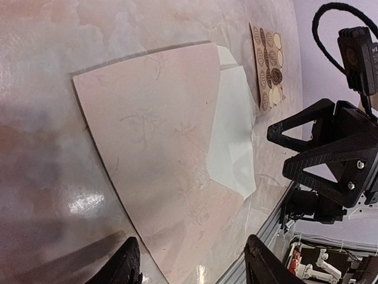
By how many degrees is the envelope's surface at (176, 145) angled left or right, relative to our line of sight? 48° right
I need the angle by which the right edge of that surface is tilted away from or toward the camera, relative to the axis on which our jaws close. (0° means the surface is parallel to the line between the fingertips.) 52° away from the camera
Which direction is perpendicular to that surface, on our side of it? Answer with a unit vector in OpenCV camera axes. [0.78, 0.08, -0.62]
